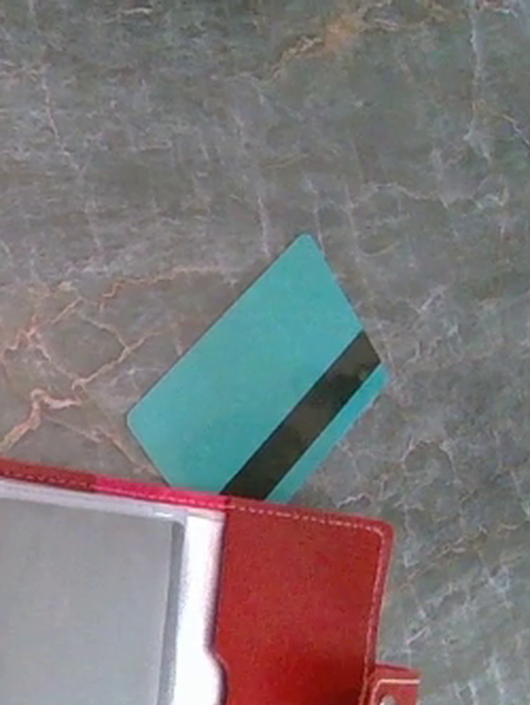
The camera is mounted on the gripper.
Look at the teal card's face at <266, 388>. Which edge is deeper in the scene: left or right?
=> the right edge
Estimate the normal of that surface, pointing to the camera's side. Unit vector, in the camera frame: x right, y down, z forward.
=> (0.72, -0.12, -0.69)
